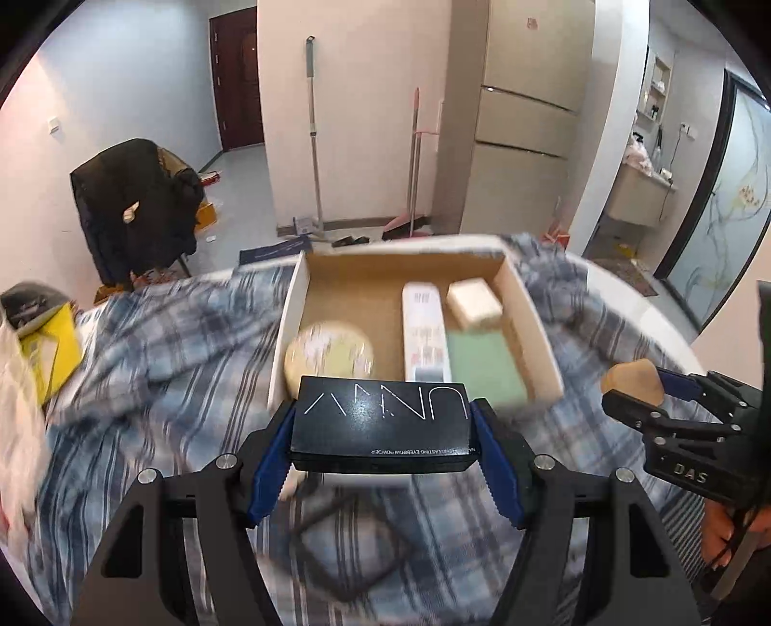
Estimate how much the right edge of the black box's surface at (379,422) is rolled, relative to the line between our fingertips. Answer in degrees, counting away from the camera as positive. 7
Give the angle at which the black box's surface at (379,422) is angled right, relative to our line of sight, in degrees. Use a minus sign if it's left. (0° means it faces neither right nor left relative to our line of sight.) 8
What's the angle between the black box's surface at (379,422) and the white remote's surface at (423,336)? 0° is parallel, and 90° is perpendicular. 5 deg.
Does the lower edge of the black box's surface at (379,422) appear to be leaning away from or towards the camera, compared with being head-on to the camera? Towards.
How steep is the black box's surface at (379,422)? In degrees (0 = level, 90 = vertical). 6 deg.
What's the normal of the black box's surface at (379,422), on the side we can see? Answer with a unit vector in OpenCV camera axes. [0.14, -0.70, -0.70]
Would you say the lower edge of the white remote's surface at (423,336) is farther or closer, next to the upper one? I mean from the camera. Closer.
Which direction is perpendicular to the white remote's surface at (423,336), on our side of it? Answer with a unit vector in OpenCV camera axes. [0.06, -0.68, -0.73]
